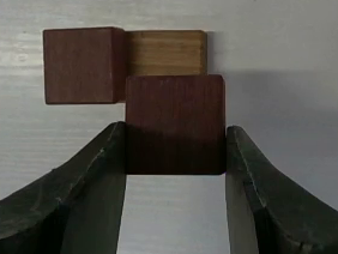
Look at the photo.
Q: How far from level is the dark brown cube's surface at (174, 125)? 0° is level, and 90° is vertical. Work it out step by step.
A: Normal (right, down, forward): (-0.11, 0.09, -0.99)
Up: (-0.21, 0.14, -0.97)
Result: 7°
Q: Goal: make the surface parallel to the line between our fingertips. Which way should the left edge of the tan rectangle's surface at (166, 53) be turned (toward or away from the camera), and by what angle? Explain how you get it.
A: Normal (right, down, forward): (-0.19, 0.12, -0.97)
Line between the fingertips: (1.00, 0.01, -0.06)
Result: turn it 7° toward the camera
